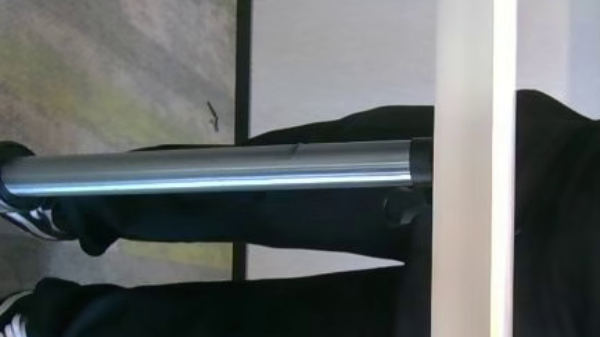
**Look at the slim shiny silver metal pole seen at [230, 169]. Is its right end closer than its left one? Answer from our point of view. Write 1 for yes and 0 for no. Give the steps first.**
Ends: right [413, 162]; left [1, 178]
Axis, left to right (right, down, forward): (0.91, -0.06, -0.40)
Result: 1

